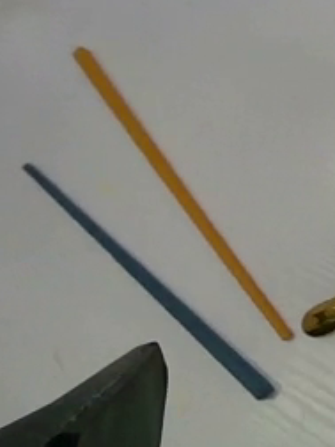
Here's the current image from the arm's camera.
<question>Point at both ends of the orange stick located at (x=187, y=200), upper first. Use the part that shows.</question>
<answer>(x=76, y=48) and (x=289, y=340)</answer>
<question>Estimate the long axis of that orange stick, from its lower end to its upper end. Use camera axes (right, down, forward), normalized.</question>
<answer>(-0.48, -0.69, 0.54)</answer>
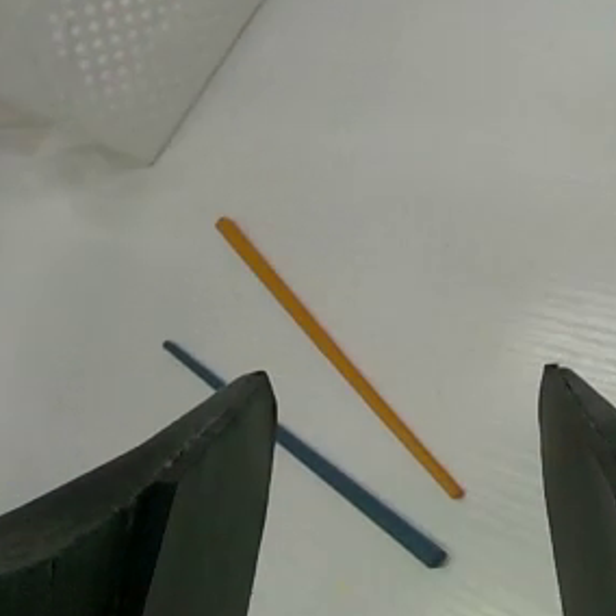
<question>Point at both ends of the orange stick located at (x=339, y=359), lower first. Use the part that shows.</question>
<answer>(x=459, y=498) and (x=220, y=219)</answer>
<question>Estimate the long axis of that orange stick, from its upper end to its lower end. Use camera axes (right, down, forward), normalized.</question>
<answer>(0.51, 0.59, -0.63)</answer>
